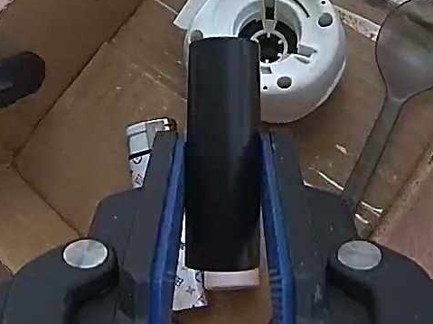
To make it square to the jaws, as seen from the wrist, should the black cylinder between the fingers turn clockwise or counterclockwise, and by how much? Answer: turn it CW by 1 degree
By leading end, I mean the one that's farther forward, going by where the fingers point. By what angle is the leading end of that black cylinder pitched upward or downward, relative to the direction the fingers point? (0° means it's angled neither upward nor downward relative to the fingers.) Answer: up by 59 degrees
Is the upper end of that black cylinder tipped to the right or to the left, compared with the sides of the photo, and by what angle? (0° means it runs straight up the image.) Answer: left by 1 degree
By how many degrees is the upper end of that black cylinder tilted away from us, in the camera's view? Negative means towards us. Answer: 0
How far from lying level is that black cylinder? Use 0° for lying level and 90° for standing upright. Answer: 15 degrees
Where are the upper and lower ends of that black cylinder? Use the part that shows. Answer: (221, 37) and (224, 272)
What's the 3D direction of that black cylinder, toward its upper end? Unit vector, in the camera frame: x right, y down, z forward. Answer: [-0.01, -1.00, -0.01]
